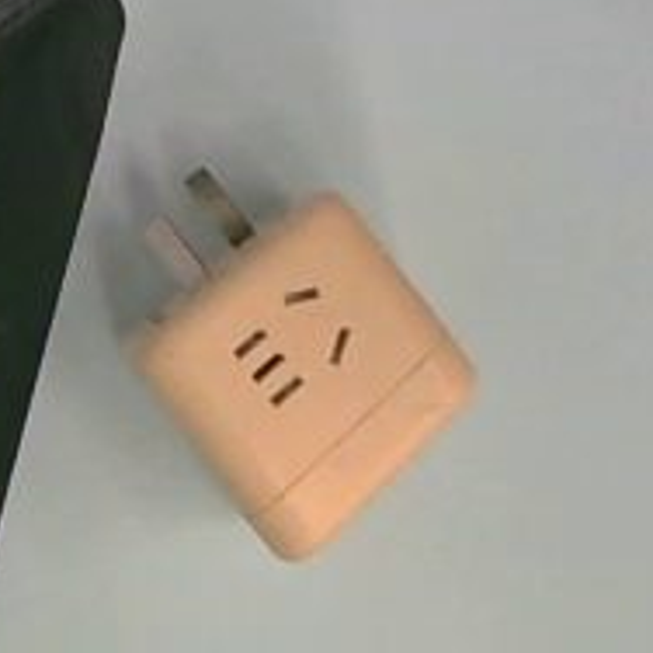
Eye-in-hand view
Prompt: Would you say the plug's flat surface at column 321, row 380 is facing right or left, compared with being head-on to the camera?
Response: right

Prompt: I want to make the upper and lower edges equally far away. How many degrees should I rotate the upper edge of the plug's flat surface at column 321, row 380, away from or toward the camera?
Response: turn it 3 degrees away from the camera

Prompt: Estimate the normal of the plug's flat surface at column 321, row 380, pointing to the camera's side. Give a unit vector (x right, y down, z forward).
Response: (0.25, 0.02, -0.97)

